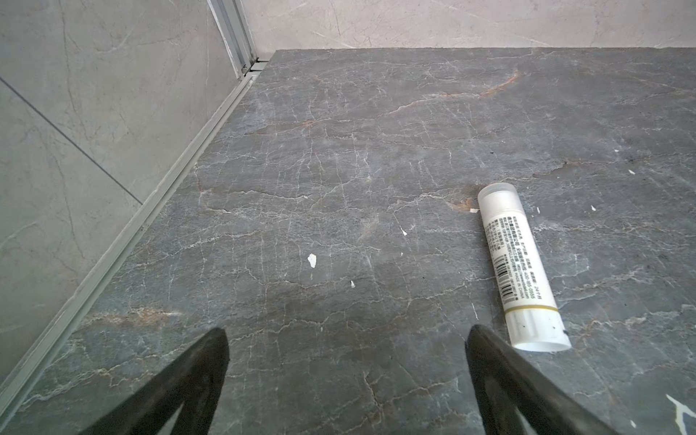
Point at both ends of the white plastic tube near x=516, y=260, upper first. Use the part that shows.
x=494, y=183 and x=544, y=351

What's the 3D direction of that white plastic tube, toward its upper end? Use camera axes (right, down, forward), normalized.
(0.11, -0.83, 0.54)

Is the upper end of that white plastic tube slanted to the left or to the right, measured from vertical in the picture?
left

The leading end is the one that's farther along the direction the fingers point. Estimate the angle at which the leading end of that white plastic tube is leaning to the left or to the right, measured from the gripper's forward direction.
right by 8°

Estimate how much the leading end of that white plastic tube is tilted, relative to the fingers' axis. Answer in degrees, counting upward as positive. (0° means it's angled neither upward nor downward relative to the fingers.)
28

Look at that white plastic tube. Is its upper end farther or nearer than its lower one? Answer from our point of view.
farther

